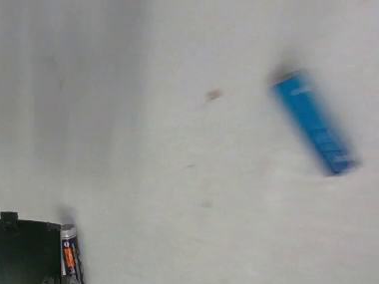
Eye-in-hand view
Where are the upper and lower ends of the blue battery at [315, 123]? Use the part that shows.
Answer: [285, 75] and [344, 171]
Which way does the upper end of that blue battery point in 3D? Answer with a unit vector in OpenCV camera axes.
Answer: x=-0.57, y=-0.81, z=-0.16
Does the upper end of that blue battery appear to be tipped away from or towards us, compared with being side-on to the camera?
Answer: Towards.
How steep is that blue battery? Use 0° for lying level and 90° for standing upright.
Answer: 1°.
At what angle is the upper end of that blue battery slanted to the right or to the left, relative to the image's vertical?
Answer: Left by 32°.
